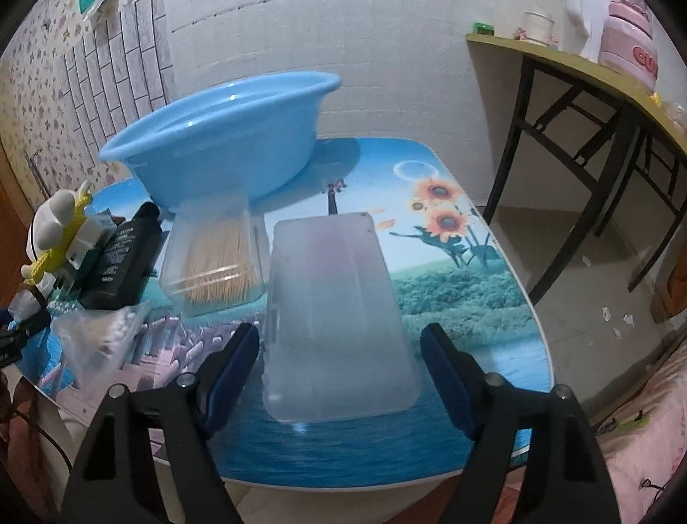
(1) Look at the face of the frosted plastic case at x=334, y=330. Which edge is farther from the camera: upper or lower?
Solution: the upper edge
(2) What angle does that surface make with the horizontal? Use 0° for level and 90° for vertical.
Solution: 7°
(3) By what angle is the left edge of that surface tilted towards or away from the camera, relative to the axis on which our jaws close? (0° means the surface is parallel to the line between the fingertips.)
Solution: 0°
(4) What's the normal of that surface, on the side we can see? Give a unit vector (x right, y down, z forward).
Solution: (0.01, -0.60, -0.80)
